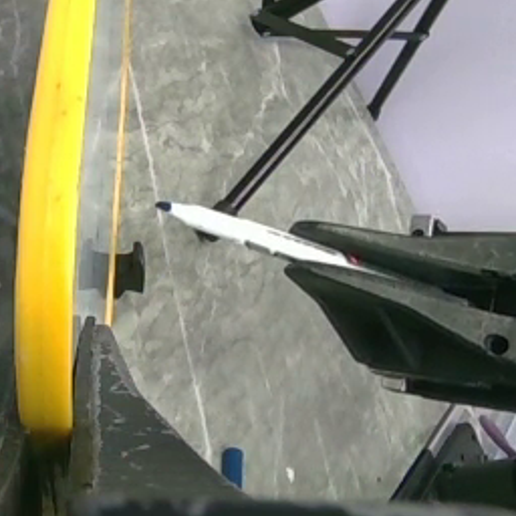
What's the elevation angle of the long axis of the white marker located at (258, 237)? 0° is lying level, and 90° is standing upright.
23 degrees

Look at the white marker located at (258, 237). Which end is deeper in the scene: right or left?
the right end

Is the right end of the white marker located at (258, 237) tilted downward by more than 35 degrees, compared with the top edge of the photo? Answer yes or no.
no

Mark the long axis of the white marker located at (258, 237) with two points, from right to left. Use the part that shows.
(365, 269) and (156, 206)

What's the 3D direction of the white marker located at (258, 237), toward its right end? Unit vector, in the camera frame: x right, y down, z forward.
[0.87, 0.26, 0.43]

